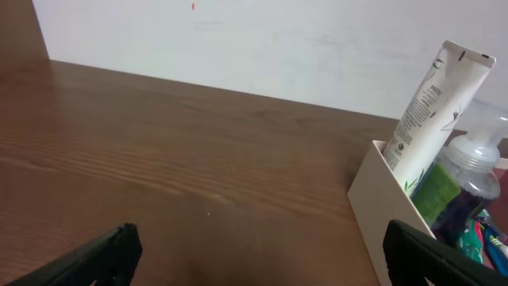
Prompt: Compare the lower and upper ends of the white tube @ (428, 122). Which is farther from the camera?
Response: Lower.

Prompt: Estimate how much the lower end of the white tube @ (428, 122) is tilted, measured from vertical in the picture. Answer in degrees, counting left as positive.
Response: 30

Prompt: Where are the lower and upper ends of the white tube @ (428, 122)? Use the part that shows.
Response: (391, 186) and (471, 46)

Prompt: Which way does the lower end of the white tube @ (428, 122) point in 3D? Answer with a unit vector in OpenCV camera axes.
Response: [-0.22, 0.87, 0.44]

